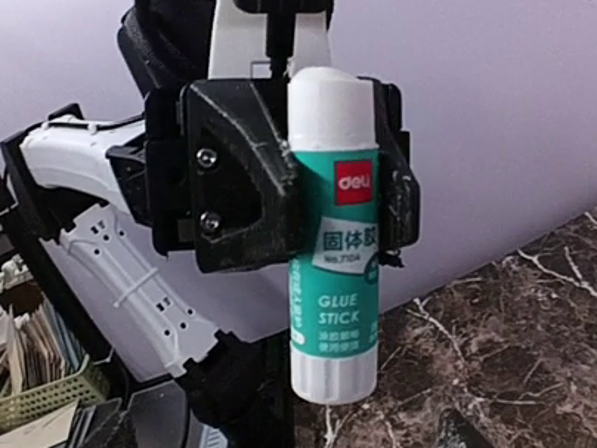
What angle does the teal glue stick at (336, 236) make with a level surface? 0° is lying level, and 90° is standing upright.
63°
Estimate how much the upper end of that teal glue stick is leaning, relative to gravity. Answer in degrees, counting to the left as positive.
-25
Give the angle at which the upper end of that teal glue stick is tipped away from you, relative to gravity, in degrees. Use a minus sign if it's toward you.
12
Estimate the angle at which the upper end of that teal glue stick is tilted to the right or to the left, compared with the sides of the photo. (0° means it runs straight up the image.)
0°
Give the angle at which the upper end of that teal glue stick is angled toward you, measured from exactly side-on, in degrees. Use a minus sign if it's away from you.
13
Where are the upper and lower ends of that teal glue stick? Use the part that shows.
(334, 67) and (333, 404)
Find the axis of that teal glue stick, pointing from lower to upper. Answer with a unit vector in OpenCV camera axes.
[-0.01, -0.98, -0.18]
